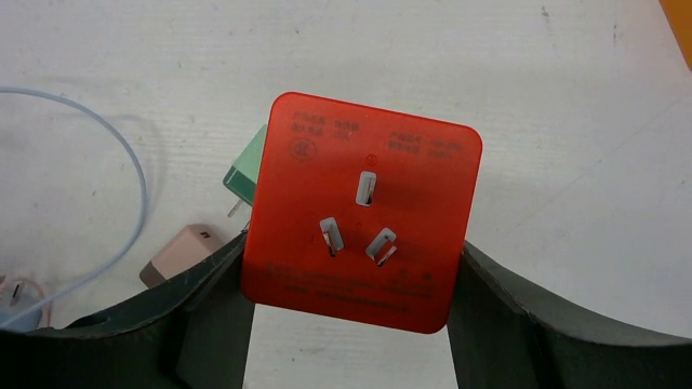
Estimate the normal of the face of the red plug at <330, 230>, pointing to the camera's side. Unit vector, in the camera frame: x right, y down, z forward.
[0.00, 0.08, -1.00]

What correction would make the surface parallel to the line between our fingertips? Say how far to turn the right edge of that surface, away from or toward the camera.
turn it 1° toward the camera

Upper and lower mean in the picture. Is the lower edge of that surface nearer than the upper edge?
no

